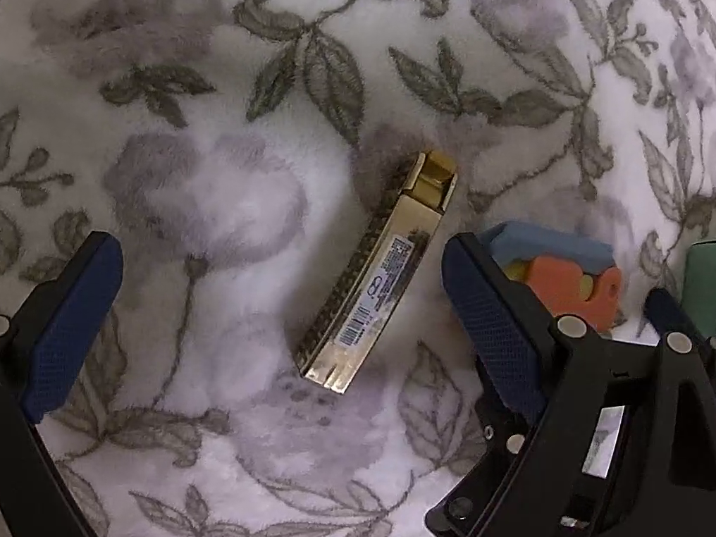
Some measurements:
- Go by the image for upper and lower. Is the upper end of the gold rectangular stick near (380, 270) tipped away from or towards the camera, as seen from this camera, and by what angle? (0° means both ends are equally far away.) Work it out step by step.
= Ends: upper (438, 152); lower (314, 382)
Axis, lower to upper (right, down, forward): [0.47, -0.88, -0.01]
Result: 1° away from the camera
